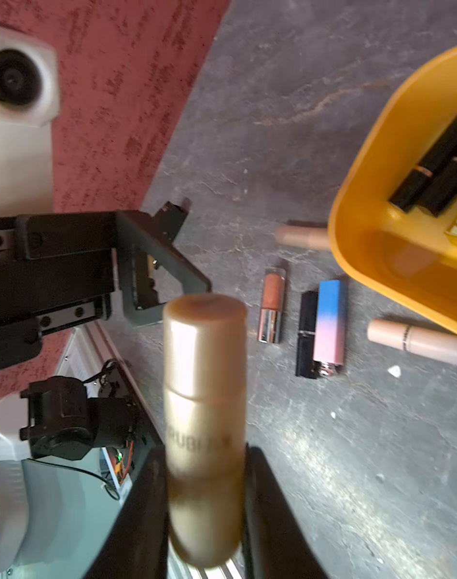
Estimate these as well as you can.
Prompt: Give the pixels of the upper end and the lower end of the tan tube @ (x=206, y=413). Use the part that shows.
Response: (x=210, y=293) and (x=201, y=567)

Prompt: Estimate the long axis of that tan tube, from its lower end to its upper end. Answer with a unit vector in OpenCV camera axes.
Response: x=0.04, y=-0.98, z=-0.19

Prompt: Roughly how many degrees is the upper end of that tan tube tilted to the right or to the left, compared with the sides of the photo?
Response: 2 deg right

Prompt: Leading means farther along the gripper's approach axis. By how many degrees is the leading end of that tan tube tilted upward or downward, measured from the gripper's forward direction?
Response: 74 deg up

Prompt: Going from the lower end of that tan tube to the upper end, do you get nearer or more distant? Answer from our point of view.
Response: Nearer

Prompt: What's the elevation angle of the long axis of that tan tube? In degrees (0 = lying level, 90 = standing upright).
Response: 20 deg

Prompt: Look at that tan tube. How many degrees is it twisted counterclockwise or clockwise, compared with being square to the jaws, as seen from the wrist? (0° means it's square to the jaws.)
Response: 1 deg CW

